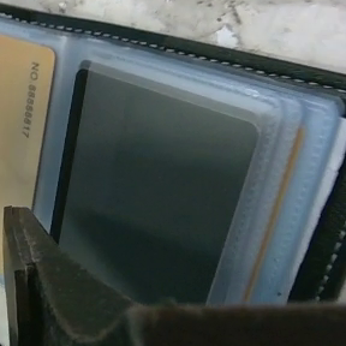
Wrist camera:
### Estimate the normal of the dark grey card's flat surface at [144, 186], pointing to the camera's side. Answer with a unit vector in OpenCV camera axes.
(-0.48, 0.22, -0.85)

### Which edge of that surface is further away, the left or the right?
left

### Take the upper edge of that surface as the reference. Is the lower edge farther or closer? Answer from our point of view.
farther

